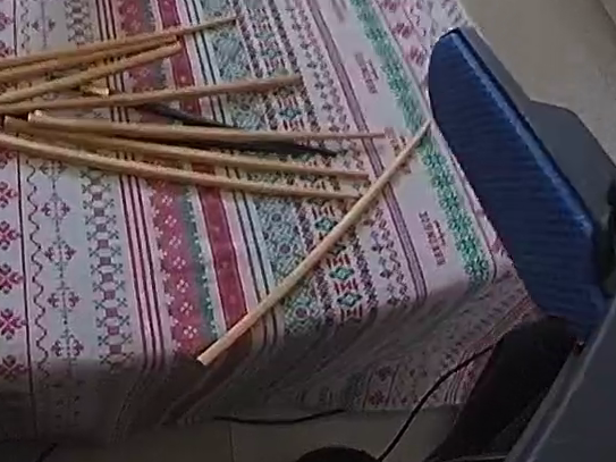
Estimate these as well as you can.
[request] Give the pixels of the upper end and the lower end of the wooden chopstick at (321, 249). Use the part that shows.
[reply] (430, 123) and (201, 365)
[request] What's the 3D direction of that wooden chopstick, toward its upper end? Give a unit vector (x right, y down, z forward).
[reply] x=0.58, y=-0.63, z=0.51
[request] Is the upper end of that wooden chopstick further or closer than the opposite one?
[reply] Further.
